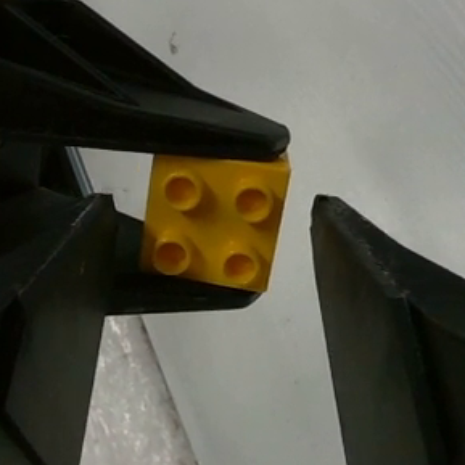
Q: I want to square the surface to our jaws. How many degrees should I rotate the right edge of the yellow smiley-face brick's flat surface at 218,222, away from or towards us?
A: turn it 3 degrees away from us
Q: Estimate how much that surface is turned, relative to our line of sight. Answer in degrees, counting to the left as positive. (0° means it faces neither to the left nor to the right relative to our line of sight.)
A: 4
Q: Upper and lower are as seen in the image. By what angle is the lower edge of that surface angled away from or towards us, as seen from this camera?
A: 22 degrees away from us
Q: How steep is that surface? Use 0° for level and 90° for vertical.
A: 43 degrees
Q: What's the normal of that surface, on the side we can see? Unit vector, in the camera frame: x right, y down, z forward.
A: x=-0.04, y=0.38, z=-0.92
